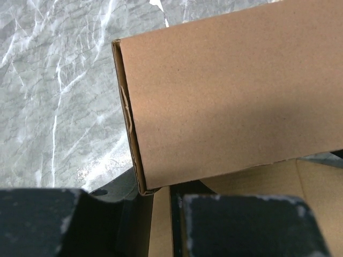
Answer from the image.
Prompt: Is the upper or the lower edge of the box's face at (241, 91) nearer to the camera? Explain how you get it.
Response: Normal (right, down, forward): [-0.11, -0.18, -0.98]
Result: the lower edge

